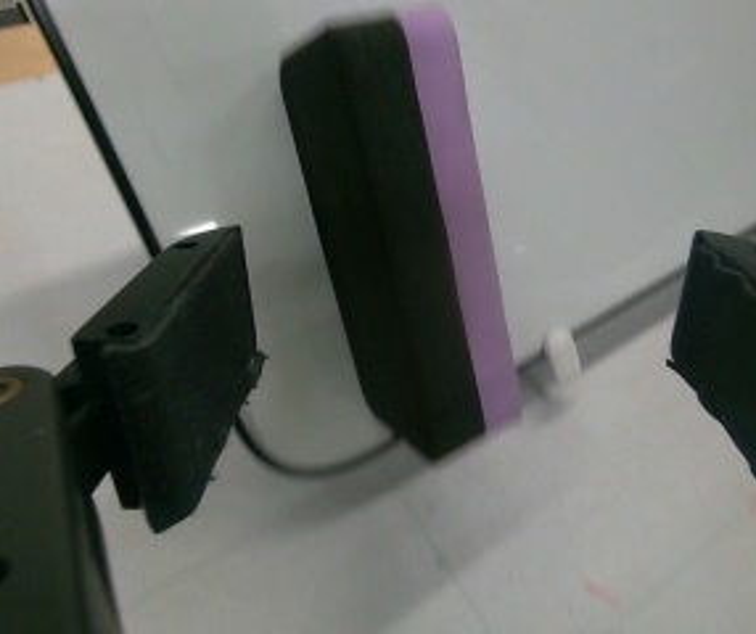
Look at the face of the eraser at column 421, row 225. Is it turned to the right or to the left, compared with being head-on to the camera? to the right
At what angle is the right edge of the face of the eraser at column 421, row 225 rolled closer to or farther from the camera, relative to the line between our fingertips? farther from the camera by 23 degrees
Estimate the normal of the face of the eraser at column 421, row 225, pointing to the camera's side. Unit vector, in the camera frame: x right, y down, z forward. (0.31, 0.18, -0.93)
